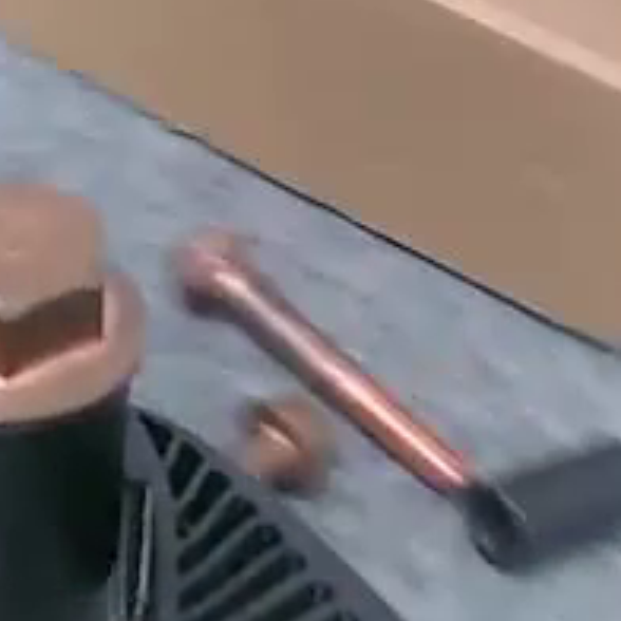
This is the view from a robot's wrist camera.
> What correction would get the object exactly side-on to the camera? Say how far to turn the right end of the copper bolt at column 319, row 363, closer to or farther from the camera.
Turn it 5 deg farther from the camera
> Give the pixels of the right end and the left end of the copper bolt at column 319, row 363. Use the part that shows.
column 464, row 488 and column 181, row 245
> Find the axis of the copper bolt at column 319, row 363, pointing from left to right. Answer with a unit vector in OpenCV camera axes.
x=0.76, y=0.64, z=-0.11
